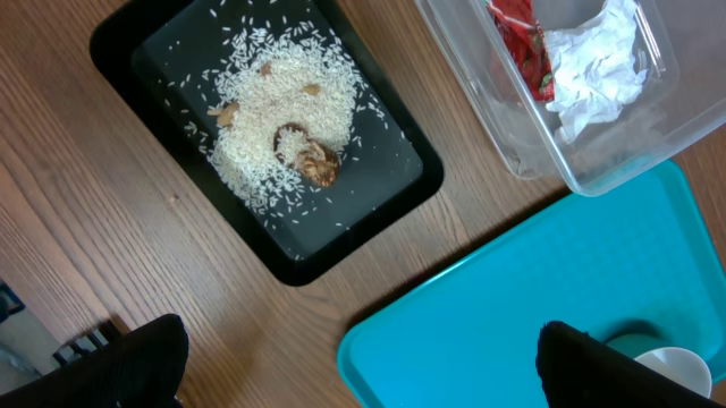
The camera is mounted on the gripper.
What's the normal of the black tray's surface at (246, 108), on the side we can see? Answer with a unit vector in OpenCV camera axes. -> (0.08, 0.23, -0.97)
